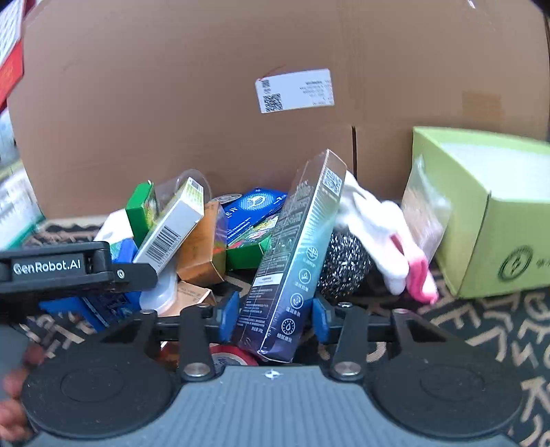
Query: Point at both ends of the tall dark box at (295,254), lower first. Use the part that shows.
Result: (259,357) and (328,149)
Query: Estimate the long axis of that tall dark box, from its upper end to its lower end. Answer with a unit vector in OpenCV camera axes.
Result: [-0.32, 0.79, -0.53]
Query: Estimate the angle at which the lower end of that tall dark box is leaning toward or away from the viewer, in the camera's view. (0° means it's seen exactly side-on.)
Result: Toward by 33°.
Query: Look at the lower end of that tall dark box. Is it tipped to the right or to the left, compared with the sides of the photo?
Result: Left.
